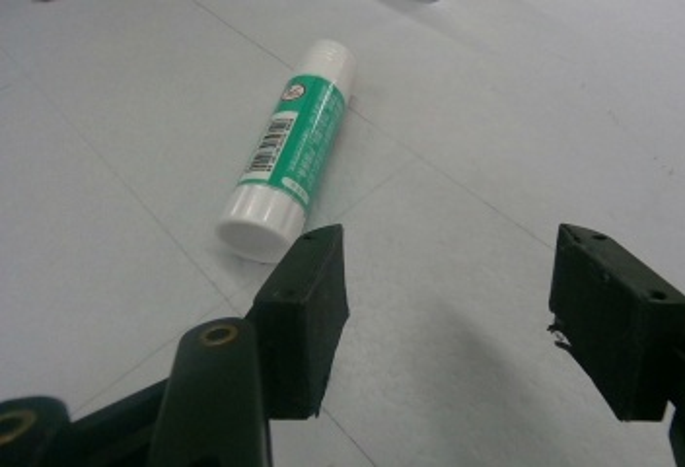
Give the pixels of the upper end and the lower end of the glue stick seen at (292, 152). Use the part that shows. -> (341, 44) and (245, 257)
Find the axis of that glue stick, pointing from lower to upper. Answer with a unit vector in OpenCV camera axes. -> x=0.25, y=-0.82, z=0.52
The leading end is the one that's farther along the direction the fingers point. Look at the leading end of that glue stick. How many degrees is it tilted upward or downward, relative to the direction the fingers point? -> Upward by 39°.
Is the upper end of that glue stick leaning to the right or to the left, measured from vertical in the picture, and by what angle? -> To the right by 24°.
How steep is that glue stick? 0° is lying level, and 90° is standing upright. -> 1°.
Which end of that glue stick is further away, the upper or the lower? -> The upper end.
